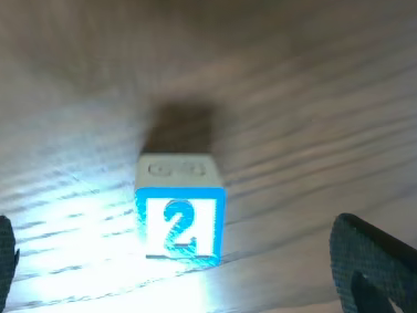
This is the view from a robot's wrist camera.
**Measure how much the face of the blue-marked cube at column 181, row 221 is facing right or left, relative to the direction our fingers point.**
right by 1°

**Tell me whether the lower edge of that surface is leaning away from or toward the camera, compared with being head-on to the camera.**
away from the camera

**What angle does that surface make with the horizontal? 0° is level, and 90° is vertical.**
2°

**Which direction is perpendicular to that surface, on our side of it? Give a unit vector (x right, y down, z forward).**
(0.13, 0.32, -0.94)

